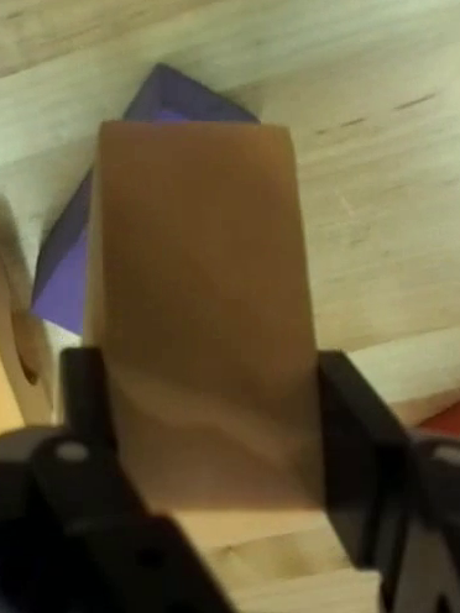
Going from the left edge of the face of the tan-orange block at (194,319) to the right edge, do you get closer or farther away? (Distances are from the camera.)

Farther away.

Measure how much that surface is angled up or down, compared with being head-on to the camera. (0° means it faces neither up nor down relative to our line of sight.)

19 degrees up.

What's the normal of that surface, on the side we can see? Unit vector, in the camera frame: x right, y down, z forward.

[0.20, -0.34, -0.92]

